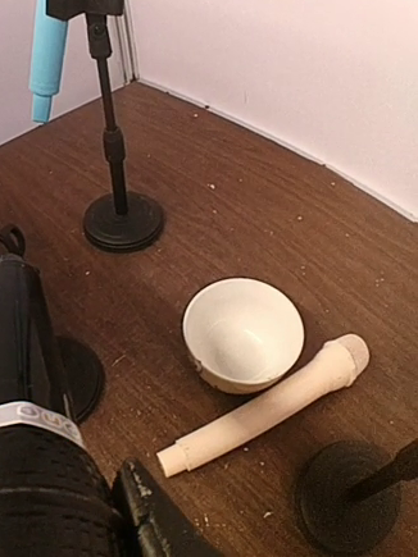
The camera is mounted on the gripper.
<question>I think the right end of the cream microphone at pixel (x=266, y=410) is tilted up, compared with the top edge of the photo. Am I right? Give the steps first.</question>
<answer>Ends: right (x=366, y=344); left (x=161, y=466)
Result: Yes</answer>
